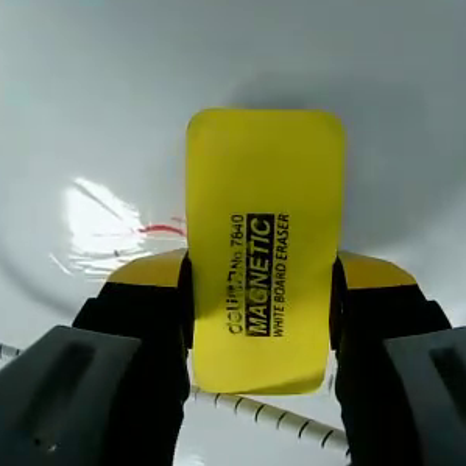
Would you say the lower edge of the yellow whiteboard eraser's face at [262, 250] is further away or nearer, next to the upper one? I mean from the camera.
Further away
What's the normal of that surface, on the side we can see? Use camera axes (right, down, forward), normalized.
x=-0.07, y=0.27, z=-0.96
